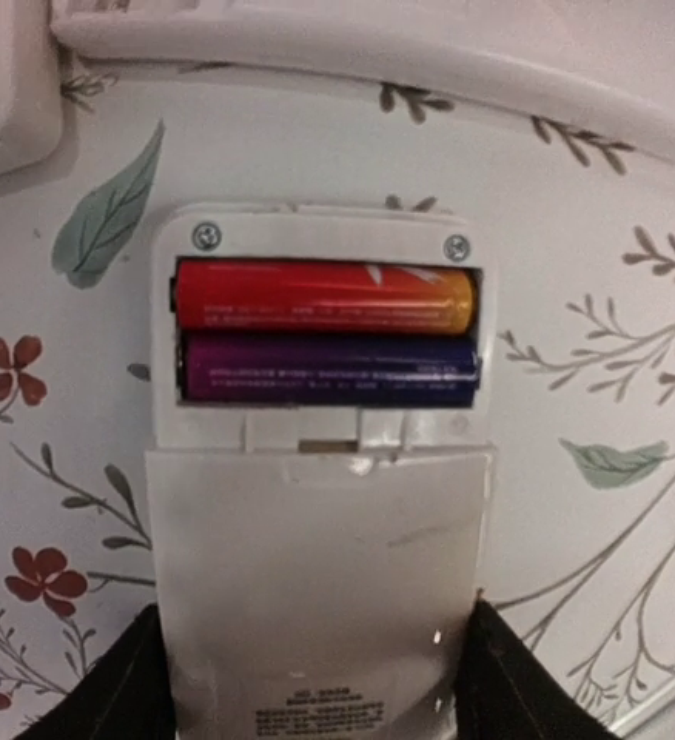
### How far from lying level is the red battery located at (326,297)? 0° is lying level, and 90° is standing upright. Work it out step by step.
Ends: right (476,303); left (176,295)
Axis, left to right (right, down, forward): (0.99, 0.02, 0.12)
Up: (0.08, 0.18, -0.98)
Result: 2 degrees

